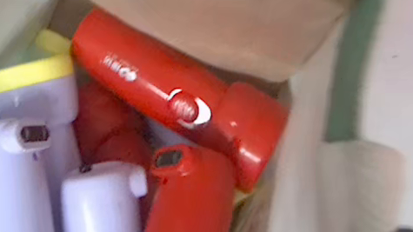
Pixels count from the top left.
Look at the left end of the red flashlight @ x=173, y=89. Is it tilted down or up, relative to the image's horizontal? Up
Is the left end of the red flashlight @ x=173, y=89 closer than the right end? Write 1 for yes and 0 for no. 0
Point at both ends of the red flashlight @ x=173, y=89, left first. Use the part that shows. x=75, y=33 and x=275, y=147
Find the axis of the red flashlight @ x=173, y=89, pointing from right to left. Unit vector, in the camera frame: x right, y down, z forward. [-0.87, -0.45, 0.21]
